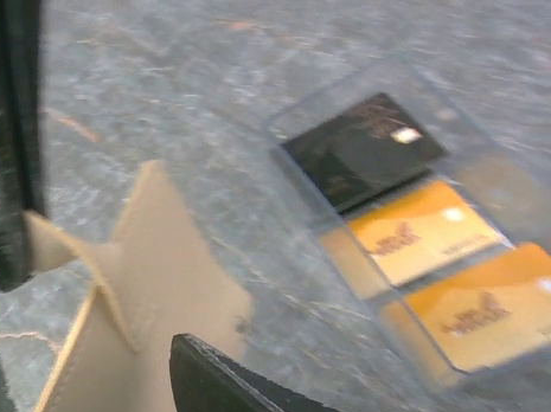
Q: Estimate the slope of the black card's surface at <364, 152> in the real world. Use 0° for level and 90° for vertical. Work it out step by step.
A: Normal (right, down, forward): x=0.02, y=-0.50, z=-0.87
Up: x=-0.04, y=-0.51, z=-0.86
Result: 3 degrees.
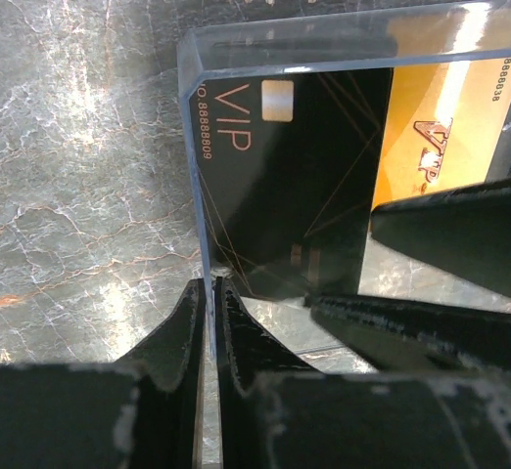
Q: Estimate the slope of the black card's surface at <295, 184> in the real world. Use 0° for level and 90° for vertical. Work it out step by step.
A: Normal (right, down, forward): x=0.05, y=0.57, z=-0.82
Up: x=0.18, y=0.57, z=-0.80
Result: 7 degrees.
